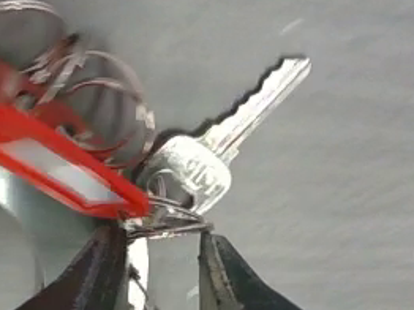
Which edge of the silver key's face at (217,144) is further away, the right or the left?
right
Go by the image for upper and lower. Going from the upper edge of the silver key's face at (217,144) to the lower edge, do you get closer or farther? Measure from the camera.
farther
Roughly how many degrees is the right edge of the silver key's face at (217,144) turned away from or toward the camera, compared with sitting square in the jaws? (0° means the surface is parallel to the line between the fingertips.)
away by 20 degrees
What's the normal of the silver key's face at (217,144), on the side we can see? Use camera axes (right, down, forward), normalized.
x=0.40, y=0.43, z=-0.81
